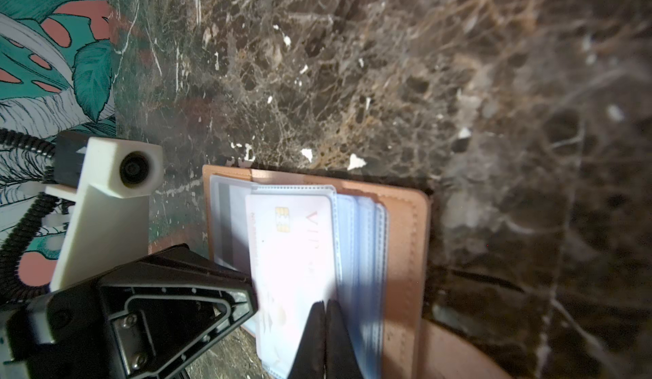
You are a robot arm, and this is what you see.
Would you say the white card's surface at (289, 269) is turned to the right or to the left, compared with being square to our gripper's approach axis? Left
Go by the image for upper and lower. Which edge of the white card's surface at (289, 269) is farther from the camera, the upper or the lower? Lower
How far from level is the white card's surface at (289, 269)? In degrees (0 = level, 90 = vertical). 7°
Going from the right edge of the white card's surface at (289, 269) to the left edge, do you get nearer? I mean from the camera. No
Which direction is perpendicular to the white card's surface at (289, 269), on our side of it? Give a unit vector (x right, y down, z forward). [-0.56, 0.10, -0.82]
